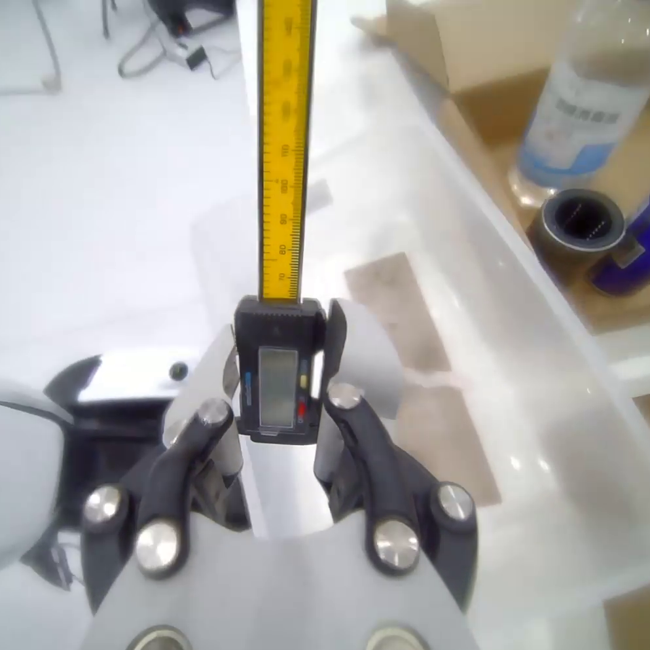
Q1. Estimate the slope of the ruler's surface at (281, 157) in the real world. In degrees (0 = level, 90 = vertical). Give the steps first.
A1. Normal (right, down, forward): [0.03, 0.45, -0.89]
Up: [-0.20, -0.33, -0.92]
Result: 48°.

